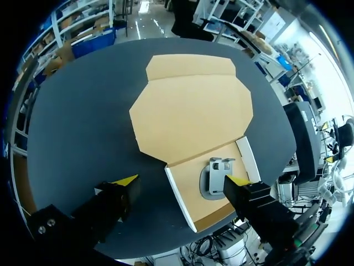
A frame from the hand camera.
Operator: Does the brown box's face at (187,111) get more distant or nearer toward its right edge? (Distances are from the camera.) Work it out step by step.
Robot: Normal (right, down, forward): x=0.35, y=0.17, z=-0.92
Result: More distant
